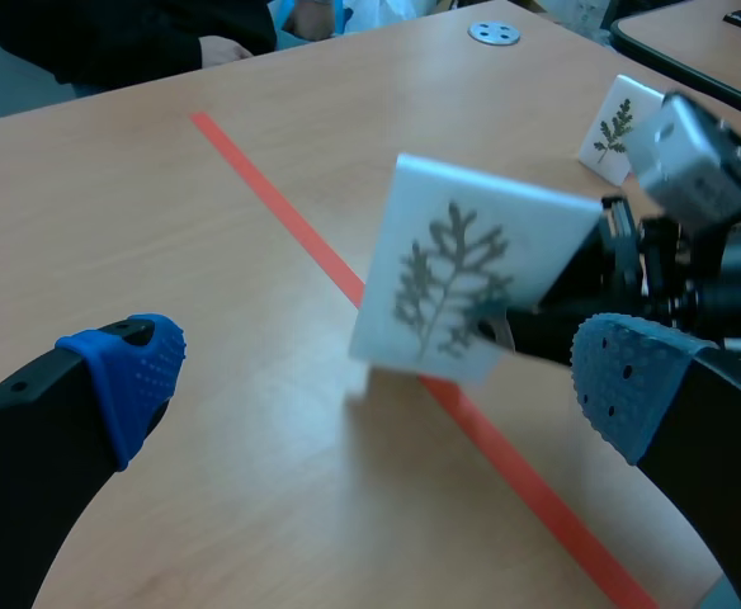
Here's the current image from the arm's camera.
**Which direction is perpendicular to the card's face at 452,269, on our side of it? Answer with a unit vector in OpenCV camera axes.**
[-0.16, 0.71, -0.69]

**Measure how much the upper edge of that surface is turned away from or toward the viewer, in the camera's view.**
41 degrees toward

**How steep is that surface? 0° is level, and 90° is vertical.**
84 degrees

